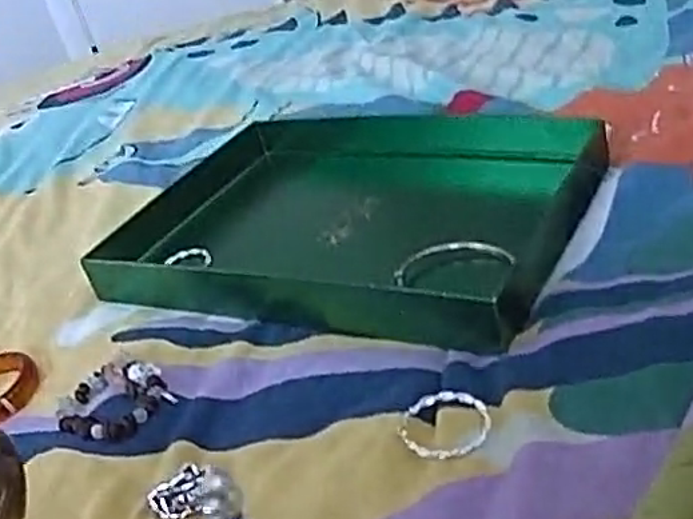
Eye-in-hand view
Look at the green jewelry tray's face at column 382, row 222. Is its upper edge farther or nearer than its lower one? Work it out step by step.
Normal (right, down, forward): (-0.25, -0.83, -0.49)
Result: farther
